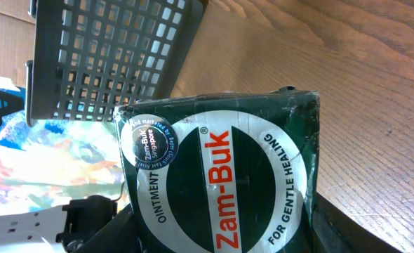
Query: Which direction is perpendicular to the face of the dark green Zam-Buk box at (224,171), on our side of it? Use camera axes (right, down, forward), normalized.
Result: [-0.02, 0.21, -0.98]
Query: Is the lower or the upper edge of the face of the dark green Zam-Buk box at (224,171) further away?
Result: Lower
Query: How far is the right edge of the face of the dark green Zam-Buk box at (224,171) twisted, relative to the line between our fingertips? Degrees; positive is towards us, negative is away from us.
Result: -1
